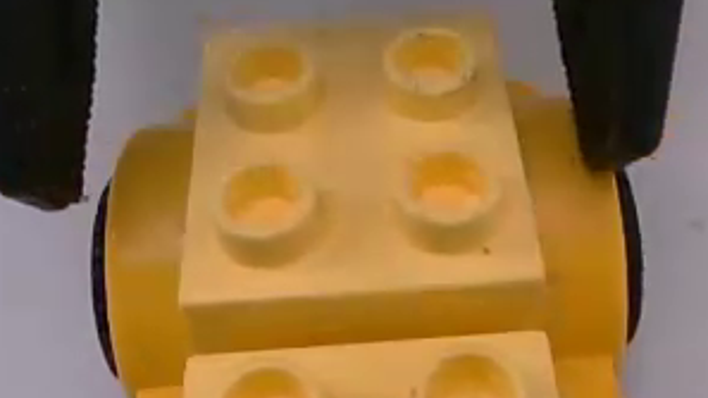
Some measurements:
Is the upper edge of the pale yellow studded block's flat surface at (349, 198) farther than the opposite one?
Yes.
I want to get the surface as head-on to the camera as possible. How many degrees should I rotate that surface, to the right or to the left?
Turn it right by 3°.
